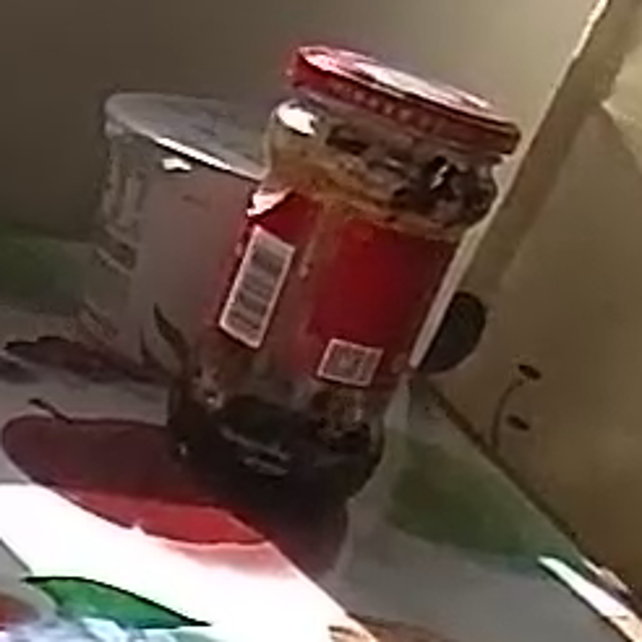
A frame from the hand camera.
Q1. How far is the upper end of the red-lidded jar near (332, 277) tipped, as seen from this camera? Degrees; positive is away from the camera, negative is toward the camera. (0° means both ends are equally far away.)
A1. -14

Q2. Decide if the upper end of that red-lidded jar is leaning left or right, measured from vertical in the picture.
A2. right

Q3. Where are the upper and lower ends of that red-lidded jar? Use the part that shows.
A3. (415, 73) and (251, 485)

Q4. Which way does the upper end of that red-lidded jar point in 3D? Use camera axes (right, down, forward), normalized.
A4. [0.34, -0.90, -0.26]

